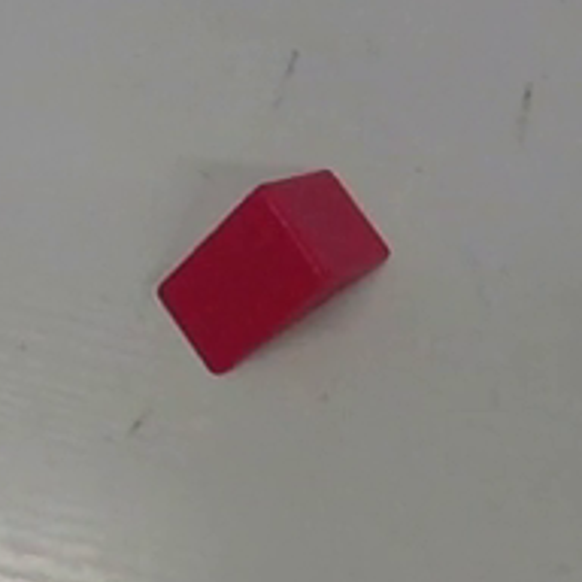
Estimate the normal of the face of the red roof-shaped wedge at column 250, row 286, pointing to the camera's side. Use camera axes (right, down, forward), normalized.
x=-0.45, y=0.23, z=-0.86
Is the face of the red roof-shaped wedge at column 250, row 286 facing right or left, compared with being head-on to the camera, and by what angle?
30 degrees left
